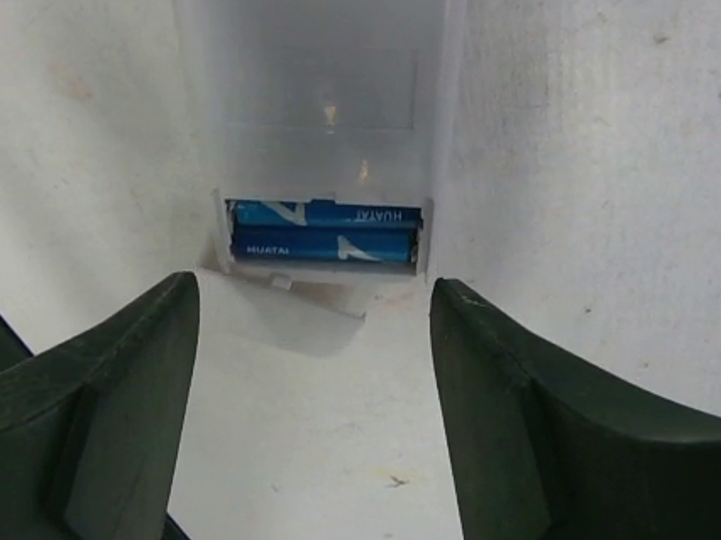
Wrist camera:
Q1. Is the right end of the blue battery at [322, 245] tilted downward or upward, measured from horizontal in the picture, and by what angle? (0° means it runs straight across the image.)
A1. Down by 2°

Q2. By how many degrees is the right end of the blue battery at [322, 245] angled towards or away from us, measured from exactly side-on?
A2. Towards by 7°

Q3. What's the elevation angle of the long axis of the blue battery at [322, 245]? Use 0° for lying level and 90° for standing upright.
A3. 0°

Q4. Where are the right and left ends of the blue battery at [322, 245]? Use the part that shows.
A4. [412, 248] and [232, 243]

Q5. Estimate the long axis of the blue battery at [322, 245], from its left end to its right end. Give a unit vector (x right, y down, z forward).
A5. [1.00, 0.03, -0.05]

